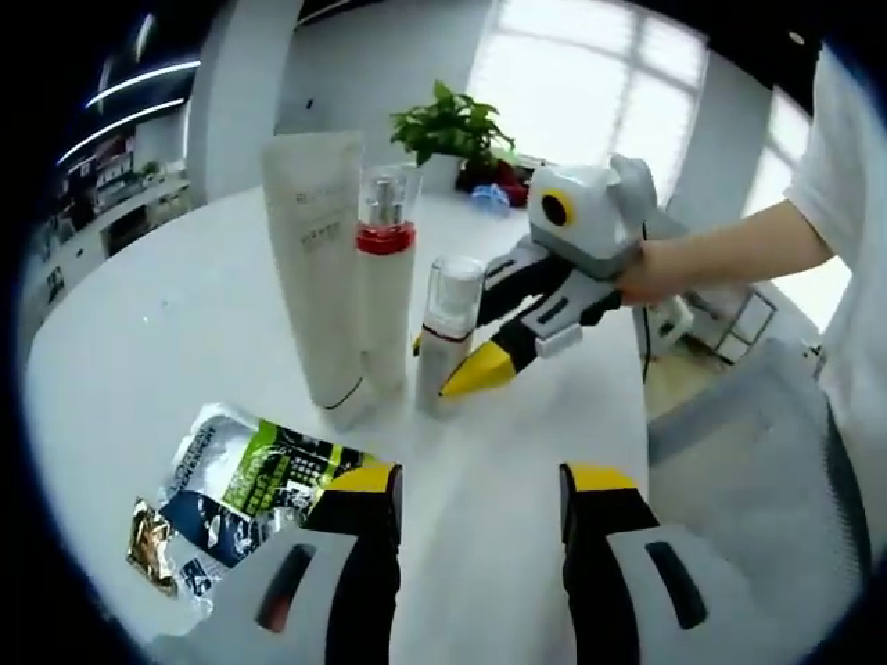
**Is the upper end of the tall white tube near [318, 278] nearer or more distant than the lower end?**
Nearer

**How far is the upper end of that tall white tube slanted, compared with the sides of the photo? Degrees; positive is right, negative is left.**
-6

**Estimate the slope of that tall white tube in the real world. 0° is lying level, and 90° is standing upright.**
88°

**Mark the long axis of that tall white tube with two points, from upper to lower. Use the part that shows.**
[314, 131] and [347, 425]

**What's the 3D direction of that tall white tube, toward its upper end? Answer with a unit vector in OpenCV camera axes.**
x=0.10, y=-0.78, z=-0.61

